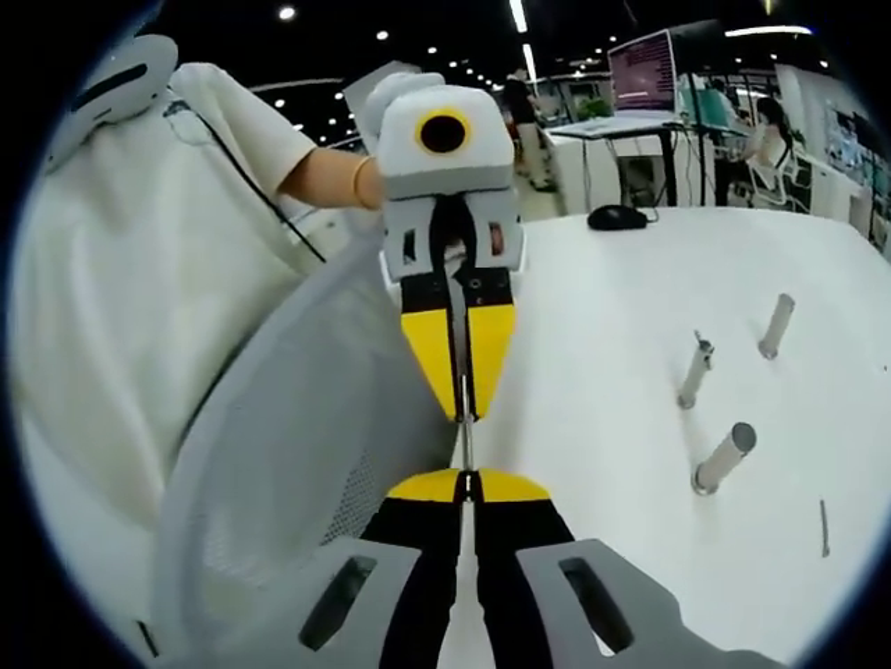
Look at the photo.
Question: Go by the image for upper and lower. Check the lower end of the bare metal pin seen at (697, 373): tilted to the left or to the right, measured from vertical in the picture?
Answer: Left.

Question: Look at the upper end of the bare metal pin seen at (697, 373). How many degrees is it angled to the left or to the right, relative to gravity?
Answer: Right by 2 deg.

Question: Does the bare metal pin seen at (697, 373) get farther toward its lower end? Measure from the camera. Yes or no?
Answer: Yes.

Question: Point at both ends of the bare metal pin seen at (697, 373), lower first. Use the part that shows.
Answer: (681, 407) and (710, 337)

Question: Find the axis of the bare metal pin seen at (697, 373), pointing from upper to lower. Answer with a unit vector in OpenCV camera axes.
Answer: x=0.31, y=0.73, z=0.60

